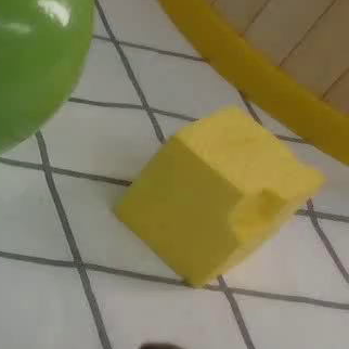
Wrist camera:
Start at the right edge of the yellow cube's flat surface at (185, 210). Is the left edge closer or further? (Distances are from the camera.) further
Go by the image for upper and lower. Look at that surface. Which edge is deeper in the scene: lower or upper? lower
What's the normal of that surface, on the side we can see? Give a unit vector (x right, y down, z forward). [-0.47, 0.29, -0.83]
